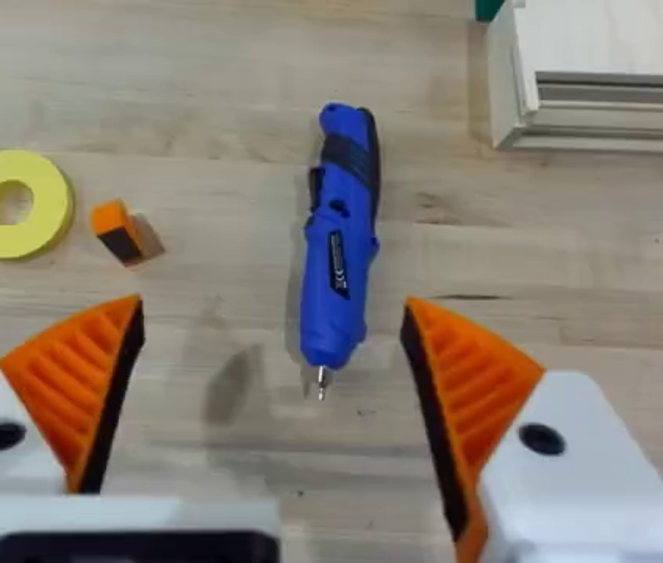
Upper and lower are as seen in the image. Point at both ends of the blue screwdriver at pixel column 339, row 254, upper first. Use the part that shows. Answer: column 358, row 104 and column 321, row 399
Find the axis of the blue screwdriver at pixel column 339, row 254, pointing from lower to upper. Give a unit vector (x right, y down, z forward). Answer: x=0.12, y=-0.96, z=0.25
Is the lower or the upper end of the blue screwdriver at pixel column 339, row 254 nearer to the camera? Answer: the lower end
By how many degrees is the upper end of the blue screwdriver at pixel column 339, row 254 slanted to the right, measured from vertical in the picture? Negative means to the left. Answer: 7
